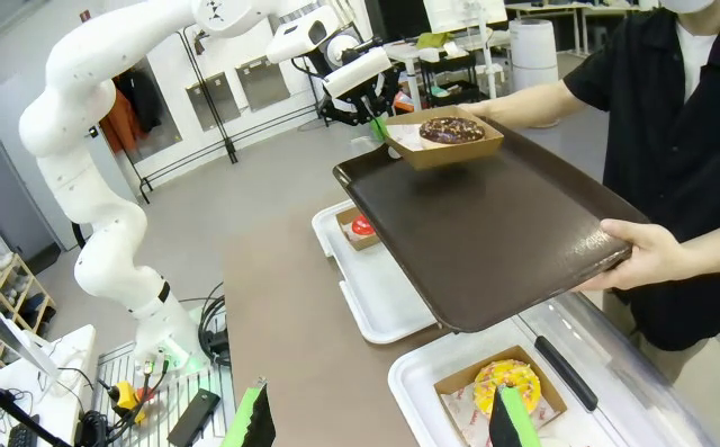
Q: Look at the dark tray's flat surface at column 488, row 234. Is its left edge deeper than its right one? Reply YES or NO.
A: YES
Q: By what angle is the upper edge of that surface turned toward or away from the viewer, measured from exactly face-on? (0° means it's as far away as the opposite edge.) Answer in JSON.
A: {"direction": "away", "degrees": 49}
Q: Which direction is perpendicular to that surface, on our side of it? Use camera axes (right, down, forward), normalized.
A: x=-0.31, y=-0.76, z=-0.57
